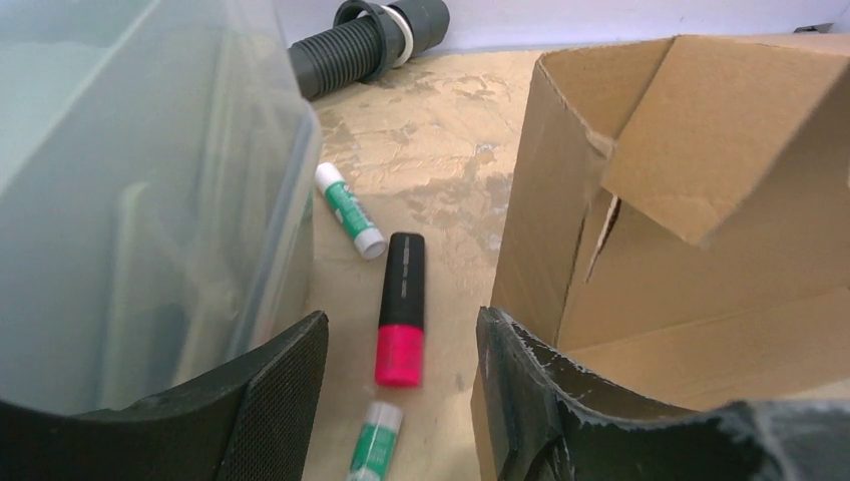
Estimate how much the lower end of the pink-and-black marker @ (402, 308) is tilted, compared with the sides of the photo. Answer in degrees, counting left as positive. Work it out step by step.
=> Ends: lower (398, 386); upper (405, 233)
Result: 2
